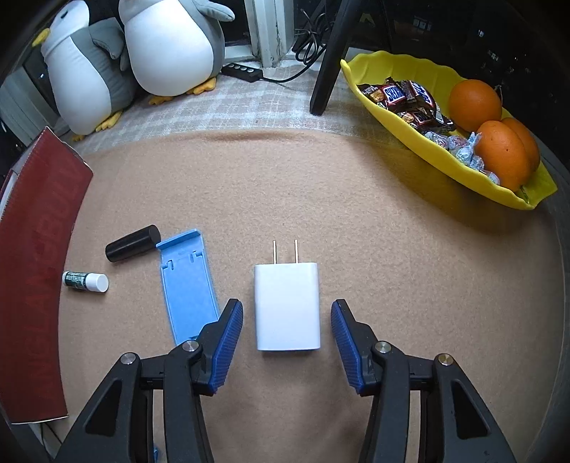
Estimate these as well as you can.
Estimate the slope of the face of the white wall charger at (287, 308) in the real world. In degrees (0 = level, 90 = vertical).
2°.

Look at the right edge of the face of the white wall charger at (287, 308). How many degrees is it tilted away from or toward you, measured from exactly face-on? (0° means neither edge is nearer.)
4° toward.

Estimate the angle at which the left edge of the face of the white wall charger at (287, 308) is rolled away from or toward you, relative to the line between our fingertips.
4° away.

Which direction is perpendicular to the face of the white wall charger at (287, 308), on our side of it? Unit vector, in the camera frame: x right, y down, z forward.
[-0.08, -0.36, -0.93]

